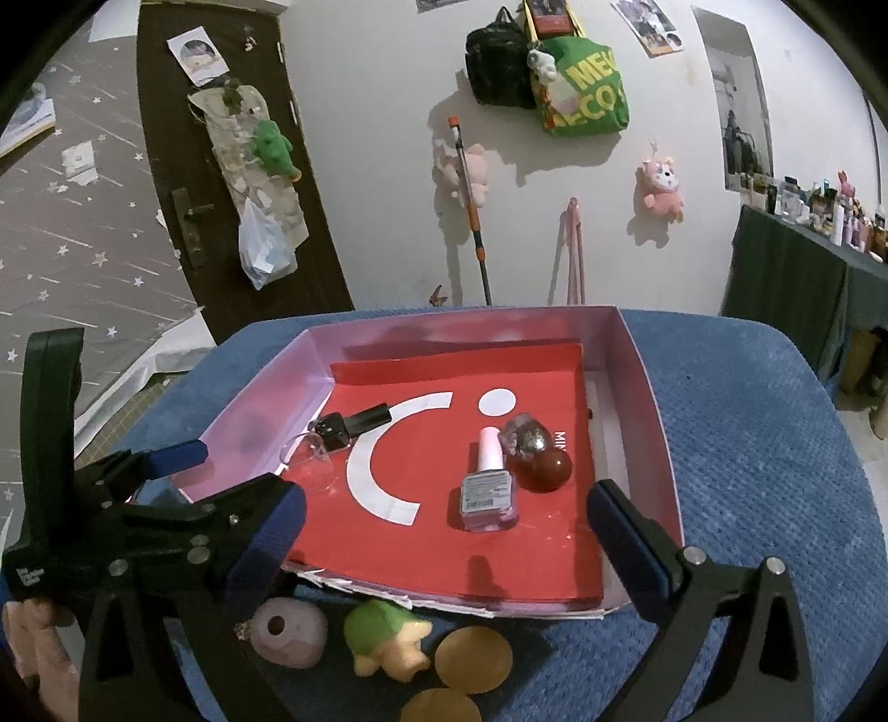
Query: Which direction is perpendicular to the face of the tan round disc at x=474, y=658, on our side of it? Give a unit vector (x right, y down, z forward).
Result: (-0.15, -0.84, -0.53)
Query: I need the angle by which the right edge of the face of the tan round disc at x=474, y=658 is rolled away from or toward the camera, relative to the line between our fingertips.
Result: Toward by 9°
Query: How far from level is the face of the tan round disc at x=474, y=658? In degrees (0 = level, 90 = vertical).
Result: 3°
